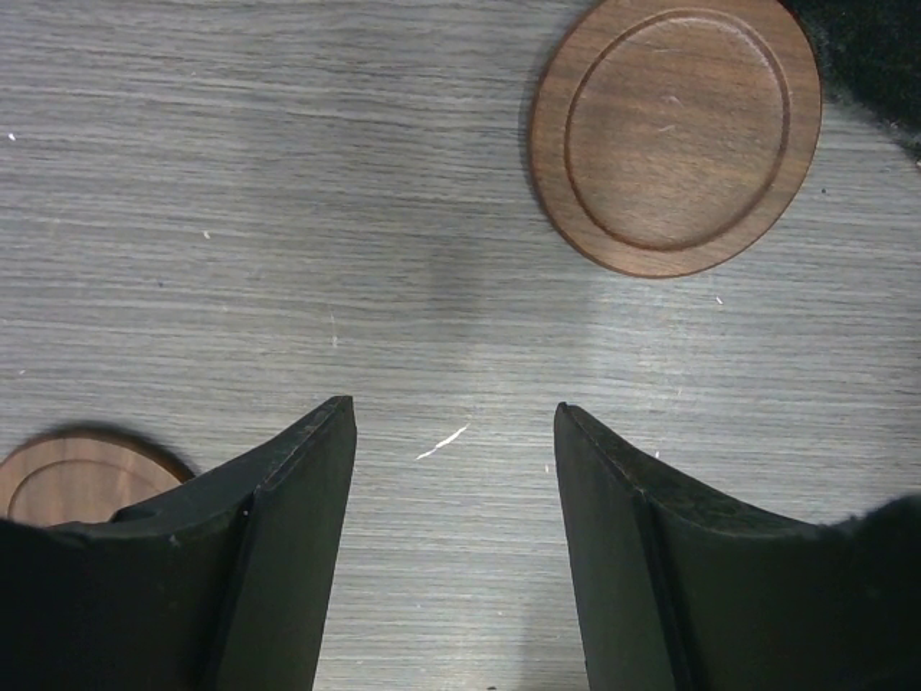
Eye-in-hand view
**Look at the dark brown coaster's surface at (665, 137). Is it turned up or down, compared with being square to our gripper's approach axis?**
up

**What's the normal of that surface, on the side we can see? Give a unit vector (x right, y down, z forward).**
[0.00, 0.35, -0.94]

